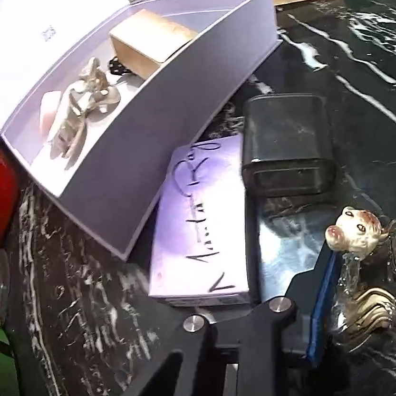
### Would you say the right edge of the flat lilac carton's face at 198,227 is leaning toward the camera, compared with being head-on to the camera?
yes

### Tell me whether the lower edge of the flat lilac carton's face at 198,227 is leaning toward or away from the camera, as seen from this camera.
toward

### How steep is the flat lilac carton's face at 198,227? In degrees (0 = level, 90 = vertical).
1°

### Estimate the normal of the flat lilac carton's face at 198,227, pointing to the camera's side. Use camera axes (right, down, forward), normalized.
[-0.39, -0.54, -0.75]

